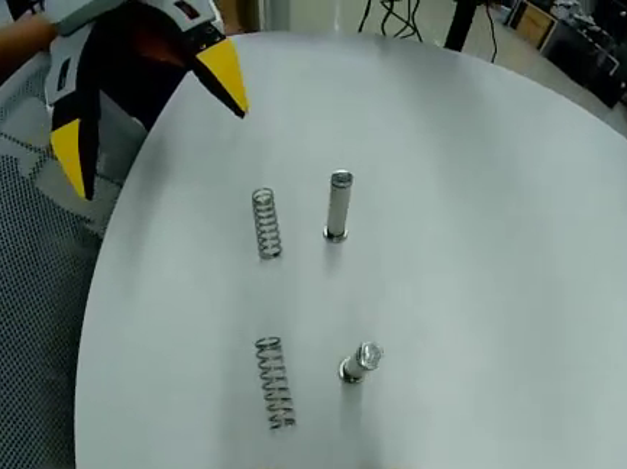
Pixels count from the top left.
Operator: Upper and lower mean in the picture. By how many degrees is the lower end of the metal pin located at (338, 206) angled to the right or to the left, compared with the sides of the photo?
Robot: 7° left
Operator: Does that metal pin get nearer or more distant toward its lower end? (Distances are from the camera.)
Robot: more distant
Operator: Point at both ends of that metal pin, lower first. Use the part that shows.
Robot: (334, 242) and (342, 169)
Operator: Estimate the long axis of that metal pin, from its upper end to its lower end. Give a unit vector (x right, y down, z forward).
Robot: x=0.00, y=0.53, z=0.85
